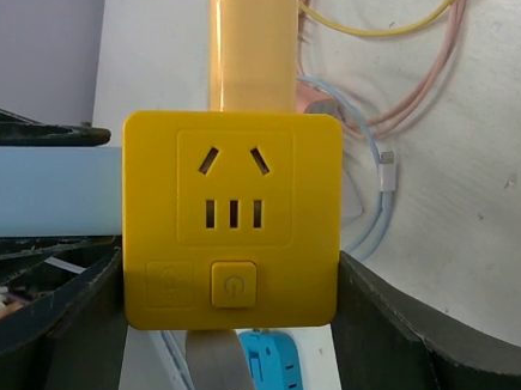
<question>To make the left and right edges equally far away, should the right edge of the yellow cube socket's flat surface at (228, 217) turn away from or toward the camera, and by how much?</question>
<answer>turn it toward the camera by 4 degrees</answer>
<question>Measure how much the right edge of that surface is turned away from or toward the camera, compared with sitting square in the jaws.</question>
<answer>away by 5 degrees</answer>
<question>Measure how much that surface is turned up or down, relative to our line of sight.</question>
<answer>down by 4 degrees</answer>
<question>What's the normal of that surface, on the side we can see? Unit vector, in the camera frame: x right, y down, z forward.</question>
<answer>x=0.13, y=0.03, z=-0.99</answer>
